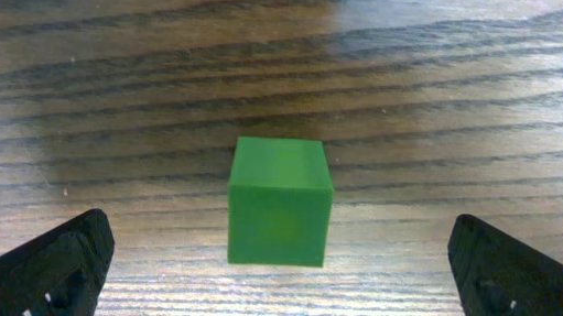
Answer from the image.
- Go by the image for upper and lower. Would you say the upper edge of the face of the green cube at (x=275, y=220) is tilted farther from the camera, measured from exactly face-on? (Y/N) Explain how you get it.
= Normal (right, down, forward): [0.02, 0.41, -0.91]
Result: N
